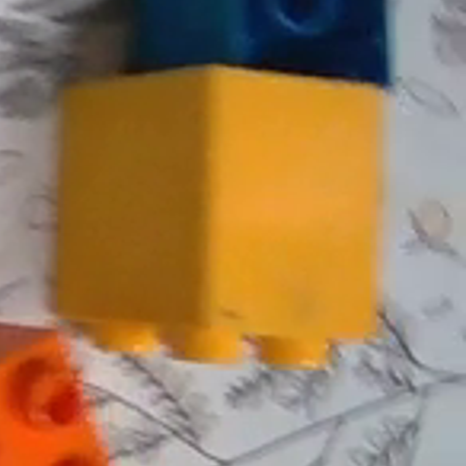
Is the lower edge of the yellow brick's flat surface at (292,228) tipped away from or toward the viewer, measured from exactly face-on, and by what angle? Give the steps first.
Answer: Normal (right, down, forward): (0.72, -0.01, -0.70)
Result: 1° toward the viewer
